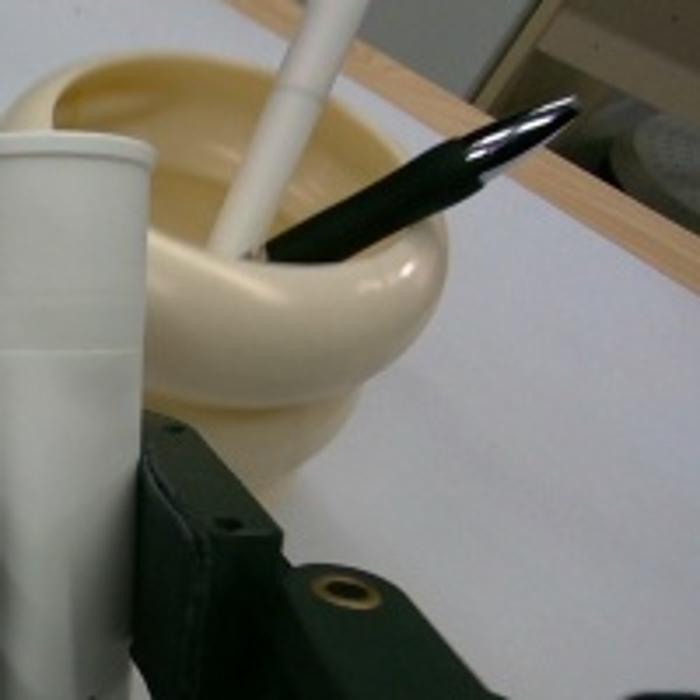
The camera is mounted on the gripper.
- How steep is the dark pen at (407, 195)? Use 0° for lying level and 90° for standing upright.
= 50 degrees.
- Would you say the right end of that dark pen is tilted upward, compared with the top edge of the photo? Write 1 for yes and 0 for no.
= 1
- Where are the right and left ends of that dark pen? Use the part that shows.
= (578, 104) and (269, 267)
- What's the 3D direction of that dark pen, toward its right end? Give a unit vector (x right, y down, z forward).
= x=0.90, y=-0.43, z=-0.13
